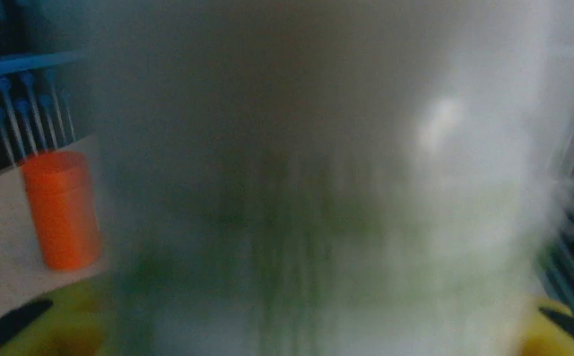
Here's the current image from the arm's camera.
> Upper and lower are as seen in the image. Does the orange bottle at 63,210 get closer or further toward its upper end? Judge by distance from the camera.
closer
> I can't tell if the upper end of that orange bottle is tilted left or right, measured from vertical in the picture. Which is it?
left
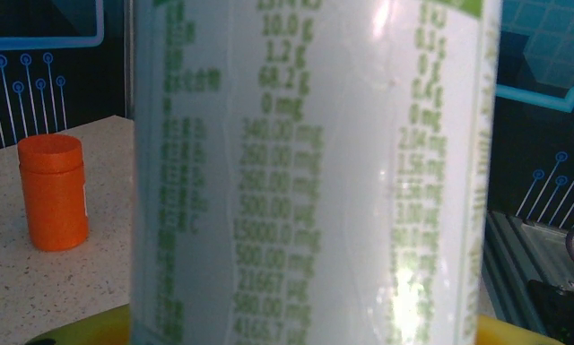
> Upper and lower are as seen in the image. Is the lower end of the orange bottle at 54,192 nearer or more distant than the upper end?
more distant
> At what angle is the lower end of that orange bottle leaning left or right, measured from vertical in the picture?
6° right
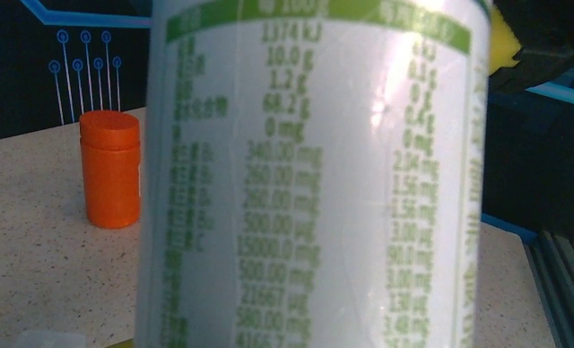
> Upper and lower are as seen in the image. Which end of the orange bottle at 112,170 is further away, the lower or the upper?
lower
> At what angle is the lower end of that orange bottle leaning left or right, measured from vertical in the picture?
4° right
